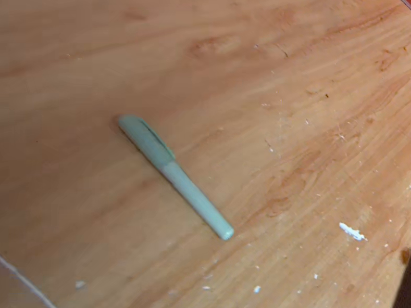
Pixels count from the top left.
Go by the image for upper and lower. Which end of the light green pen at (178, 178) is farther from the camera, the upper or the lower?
the upper end
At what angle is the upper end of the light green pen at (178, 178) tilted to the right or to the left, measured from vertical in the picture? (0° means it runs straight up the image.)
to the left by 40°
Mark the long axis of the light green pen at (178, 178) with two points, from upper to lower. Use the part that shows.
(125, 114) and (229, 238)
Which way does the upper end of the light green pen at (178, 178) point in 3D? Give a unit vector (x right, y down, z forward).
(-0.59, -0.73, 0.34)
